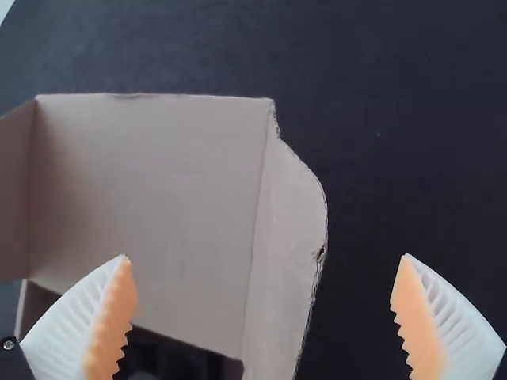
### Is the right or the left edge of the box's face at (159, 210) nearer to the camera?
the right edge

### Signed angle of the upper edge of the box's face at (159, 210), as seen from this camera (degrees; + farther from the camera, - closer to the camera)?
2

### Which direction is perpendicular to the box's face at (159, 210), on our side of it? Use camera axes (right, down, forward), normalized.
[-0.33, -0.08, -0.94]

